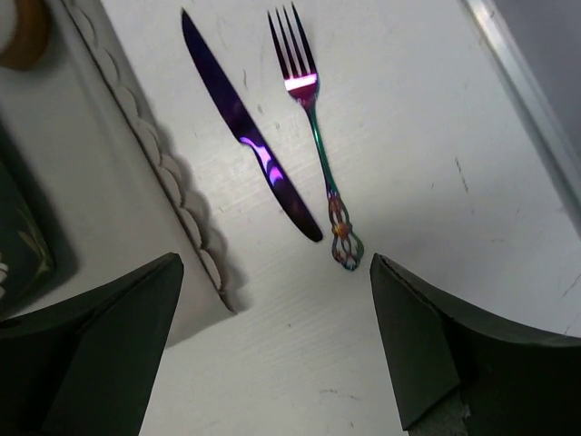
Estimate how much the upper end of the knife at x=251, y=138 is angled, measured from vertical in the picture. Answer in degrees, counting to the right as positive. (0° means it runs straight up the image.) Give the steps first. Ends: upper x=174, y=14; lower x=317, y=242
Result: -32
